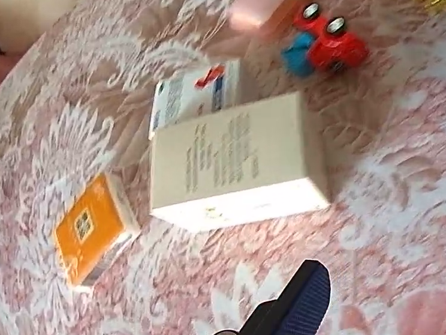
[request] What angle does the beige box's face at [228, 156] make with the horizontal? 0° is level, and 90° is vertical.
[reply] 2 degrees
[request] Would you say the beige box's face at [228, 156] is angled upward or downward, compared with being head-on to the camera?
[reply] Up
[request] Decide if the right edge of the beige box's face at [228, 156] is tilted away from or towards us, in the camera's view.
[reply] Towards
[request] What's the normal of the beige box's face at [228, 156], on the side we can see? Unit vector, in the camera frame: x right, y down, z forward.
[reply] x=-0.47, y=-0.33, z=-0.82
